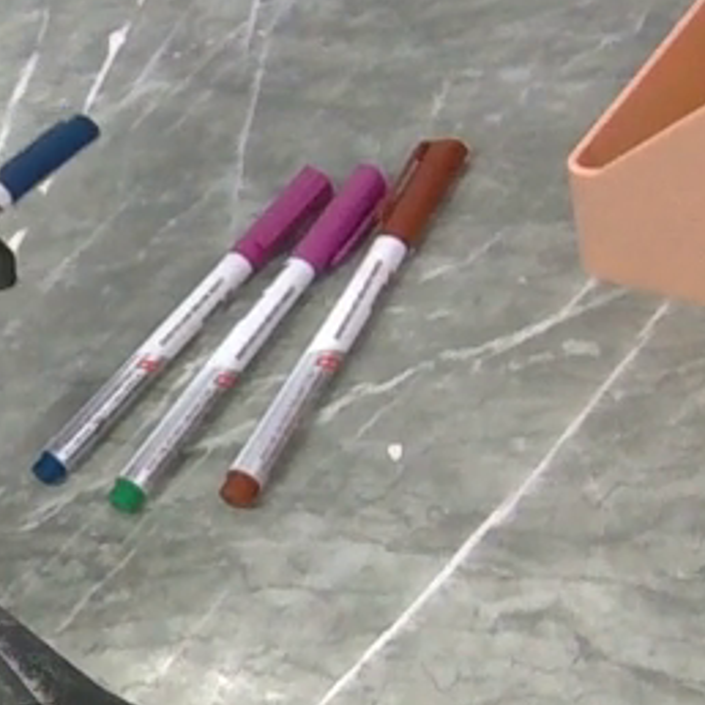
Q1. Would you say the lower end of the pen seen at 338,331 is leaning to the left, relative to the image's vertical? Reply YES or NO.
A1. YES

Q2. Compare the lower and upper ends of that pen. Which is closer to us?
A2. the lower end

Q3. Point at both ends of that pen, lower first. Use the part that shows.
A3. 230,504 and 456,140

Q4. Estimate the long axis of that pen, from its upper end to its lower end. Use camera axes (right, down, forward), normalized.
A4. (-0.42, 0.77, -0.49)

